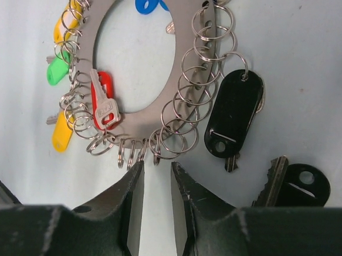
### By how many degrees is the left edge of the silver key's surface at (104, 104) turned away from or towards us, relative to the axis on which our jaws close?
away from us by 33°

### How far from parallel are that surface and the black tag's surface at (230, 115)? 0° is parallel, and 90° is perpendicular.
5°

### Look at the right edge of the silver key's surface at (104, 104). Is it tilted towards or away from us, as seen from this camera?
towards us

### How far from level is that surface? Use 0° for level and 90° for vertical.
6°

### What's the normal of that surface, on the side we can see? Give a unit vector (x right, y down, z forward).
(-0.52, -0.06, -0.86)

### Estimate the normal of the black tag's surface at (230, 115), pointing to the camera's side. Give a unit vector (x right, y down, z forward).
(-0.57, 0.00, -0.82)

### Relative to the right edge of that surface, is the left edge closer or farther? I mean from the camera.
farther

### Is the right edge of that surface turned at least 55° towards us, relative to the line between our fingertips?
no

